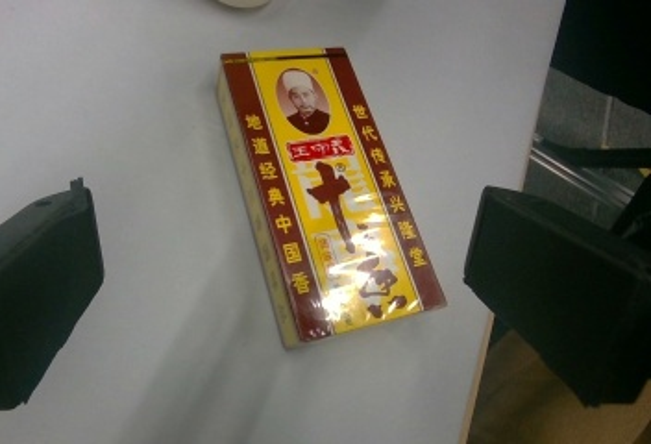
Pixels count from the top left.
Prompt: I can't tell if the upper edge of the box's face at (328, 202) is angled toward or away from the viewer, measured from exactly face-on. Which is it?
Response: Away.

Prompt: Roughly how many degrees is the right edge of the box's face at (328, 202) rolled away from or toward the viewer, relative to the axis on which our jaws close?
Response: Away by 12 deg.

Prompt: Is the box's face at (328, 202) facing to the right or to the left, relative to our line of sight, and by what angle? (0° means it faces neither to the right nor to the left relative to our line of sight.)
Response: Right by 23 deg.

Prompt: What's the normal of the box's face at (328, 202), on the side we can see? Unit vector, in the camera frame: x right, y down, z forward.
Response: x=0.35, y=-0.36, z=-0.86

